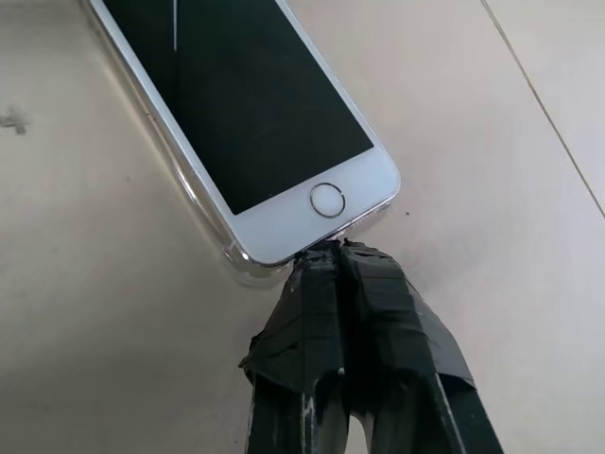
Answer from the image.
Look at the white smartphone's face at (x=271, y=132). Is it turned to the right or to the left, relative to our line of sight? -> right
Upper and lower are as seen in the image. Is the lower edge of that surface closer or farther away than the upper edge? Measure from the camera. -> closer
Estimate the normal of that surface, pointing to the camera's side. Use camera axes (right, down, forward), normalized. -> x=0.35, y=-0.27, z=-0.90
